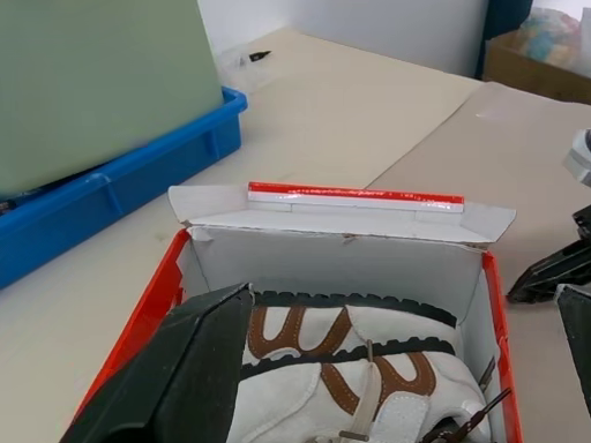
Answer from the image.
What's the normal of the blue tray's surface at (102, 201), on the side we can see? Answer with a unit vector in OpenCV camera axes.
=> (0.76, 0.48, -0.44)
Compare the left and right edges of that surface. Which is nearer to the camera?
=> The left edge
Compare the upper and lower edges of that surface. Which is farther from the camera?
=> The lower edge
